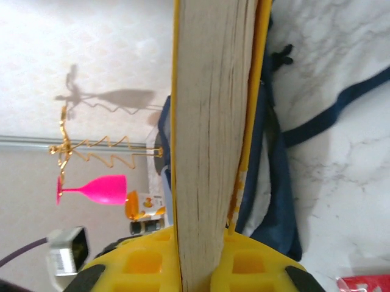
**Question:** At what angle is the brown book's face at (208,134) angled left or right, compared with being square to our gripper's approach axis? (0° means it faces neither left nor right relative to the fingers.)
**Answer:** Right by 18°.

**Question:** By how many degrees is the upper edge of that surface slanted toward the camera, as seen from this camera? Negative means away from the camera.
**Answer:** 11

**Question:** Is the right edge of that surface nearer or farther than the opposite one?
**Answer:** Farther.

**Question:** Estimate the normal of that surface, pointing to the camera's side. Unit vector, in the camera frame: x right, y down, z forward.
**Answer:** x=0.30, y=0.23, z=-0.93

